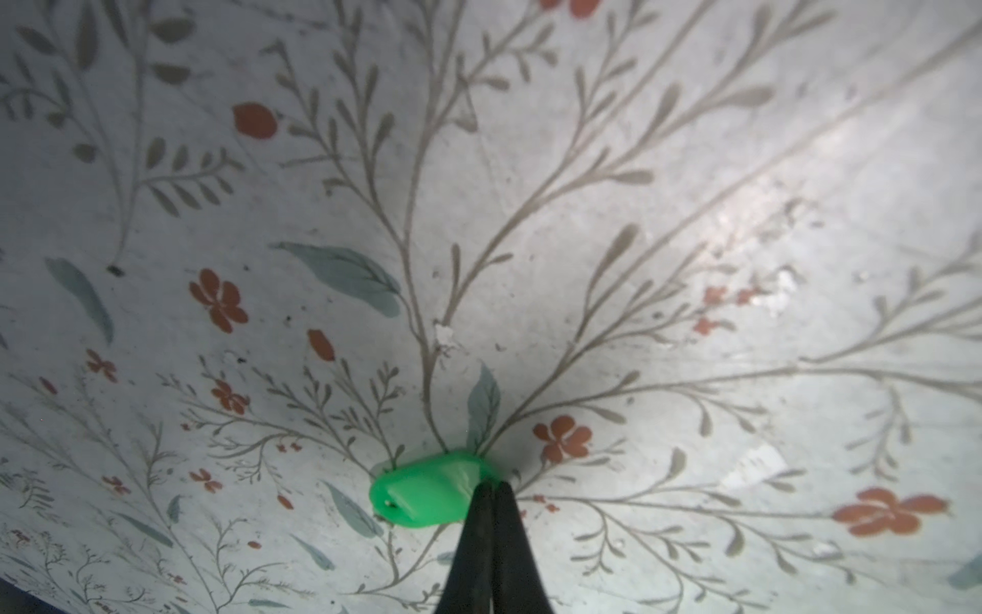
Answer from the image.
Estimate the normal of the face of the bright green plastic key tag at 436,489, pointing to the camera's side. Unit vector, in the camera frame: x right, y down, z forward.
(-0.19, 0.44, -0.88)
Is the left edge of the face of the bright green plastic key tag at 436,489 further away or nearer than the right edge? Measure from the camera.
Further away.
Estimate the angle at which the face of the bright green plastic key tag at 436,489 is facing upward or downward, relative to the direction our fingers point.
0 deg.
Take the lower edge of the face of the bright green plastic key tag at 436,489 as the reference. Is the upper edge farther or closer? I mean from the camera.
Closer.
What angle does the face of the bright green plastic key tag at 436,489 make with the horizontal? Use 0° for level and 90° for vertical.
3 deg.
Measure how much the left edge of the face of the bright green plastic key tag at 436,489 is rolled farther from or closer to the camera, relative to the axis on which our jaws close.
Farther by 12 deg.
